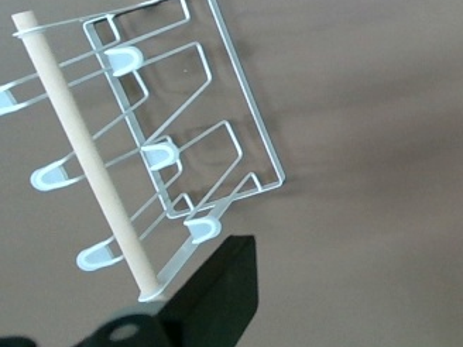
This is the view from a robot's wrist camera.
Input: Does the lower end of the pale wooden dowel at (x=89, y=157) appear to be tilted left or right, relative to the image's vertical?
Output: Right.
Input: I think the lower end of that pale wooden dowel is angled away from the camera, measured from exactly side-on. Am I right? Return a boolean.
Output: True
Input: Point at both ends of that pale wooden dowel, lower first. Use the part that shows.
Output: (x=154, y=296) and (x=21, y=13)
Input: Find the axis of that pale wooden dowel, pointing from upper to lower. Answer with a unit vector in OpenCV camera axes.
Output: [0.37, 0.88, 0.30]
